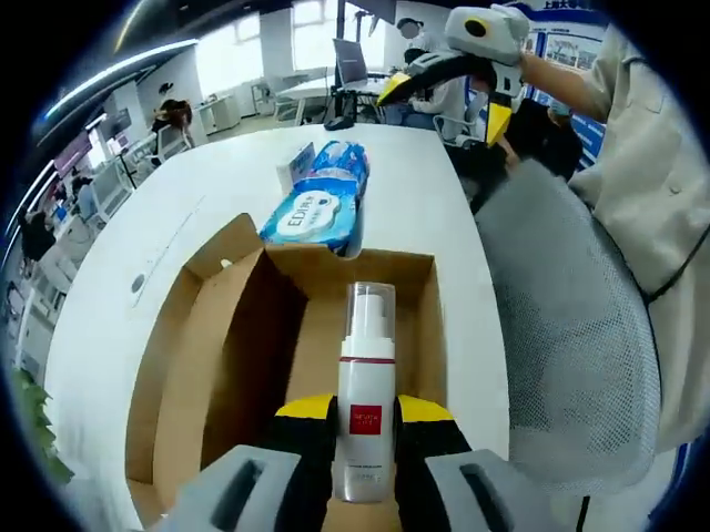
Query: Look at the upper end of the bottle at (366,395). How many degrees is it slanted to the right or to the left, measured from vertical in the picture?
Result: 3° to the right
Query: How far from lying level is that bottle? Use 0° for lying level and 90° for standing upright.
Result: 11°
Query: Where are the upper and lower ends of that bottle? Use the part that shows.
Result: (371,283) and (361,503)
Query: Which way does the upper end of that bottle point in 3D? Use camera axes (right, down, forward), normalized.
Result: [0.06, -0.88, 0.46]
